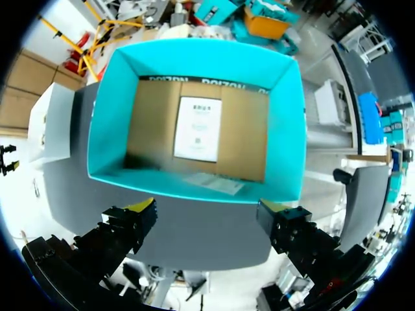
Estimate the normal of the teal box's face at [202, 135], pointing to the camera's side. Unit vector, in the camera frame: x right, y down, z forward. [0.00, 0.02, -1.00]
